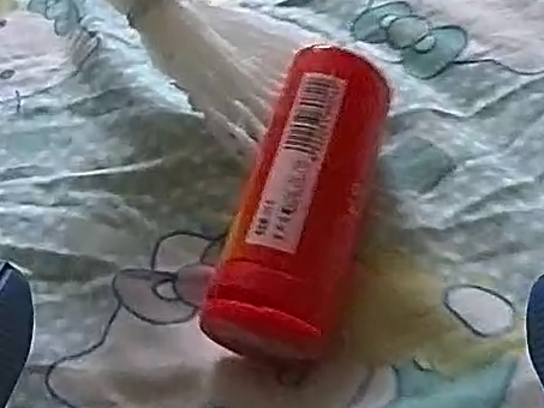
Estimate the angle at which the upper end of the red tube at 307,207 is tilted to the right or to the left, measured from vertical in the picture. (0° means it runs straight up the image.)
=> right by 16°
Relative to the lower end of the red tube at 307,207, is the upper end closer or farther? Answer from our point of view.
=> farther
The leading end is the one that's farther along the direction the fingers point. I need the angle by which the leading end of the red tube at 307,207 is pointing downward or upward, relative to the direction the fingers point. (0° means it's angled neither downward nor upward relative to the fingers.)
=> up by 39°
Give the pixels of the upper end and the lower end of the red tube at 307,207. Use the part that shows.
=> 350,49 and 262,364
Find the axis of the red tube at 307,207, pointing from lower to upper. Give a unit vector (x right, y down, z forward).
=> x=0.26, y=-0.86, z=0.44
